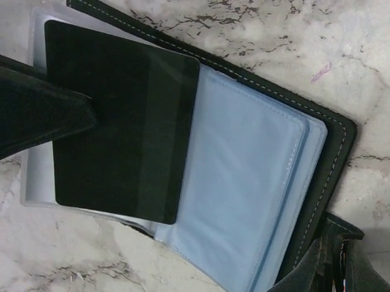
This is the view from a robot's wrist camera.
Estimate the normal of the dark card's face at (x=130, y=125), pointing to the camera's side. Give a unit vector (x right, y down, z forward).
(-0.24, 0.30, -0.92)
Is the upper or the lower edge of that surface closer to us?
the upper edge
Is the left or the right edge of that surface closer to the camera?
the right edge
